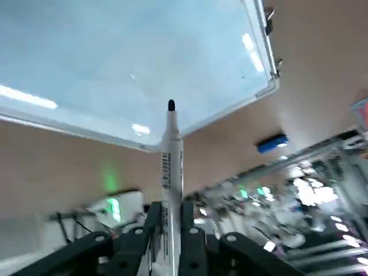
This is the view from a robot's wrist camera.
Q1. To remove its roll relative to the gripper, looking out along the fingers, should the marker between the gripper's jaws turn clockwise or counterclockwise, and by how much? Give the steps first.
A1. Ends: upper x=172, y=99; lower x=171, y=275
Axis, lower to upper (right, down, forward): (0.01, -1.00, 0.04)
Fingers: (0.02, -0.11, 0.99)
Result: Turn it 1° counterclockwise.

